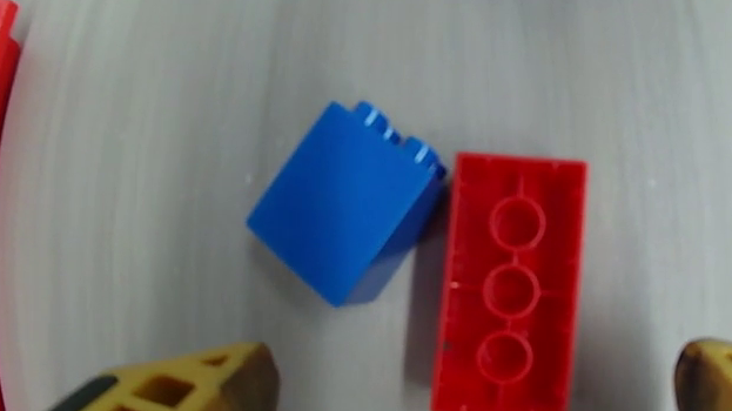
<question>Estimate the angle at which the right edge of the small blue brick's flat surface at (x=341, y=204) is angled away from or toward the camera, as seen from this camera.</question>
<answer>20 degrees toward</answer>
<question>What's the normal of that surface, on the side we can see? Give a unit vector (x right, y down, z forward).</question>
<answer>[-0.29, -0.11, -0.95]</answer>
